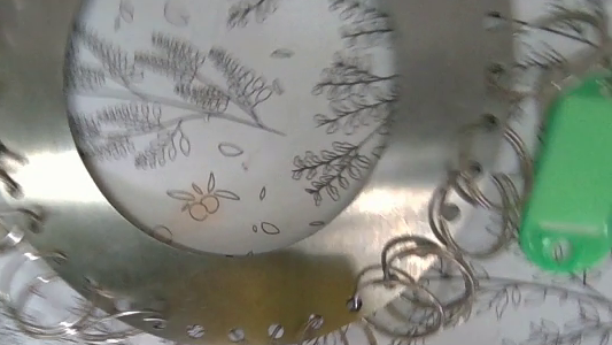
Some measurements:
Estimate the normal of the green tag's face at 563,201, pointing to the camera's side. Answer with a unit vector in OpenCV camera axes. [-0.05, 0.01, -1.00]
